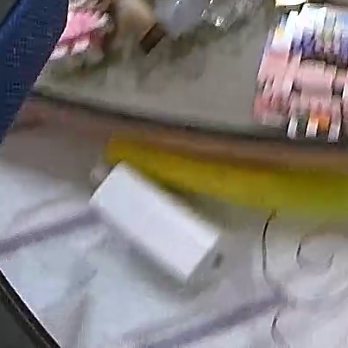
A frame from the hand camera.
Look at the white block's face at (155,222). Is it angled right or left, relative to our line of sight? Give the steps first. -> Normal (right, down, forward): x=-0.41, y=-0.14, z=-0.90
Result: left
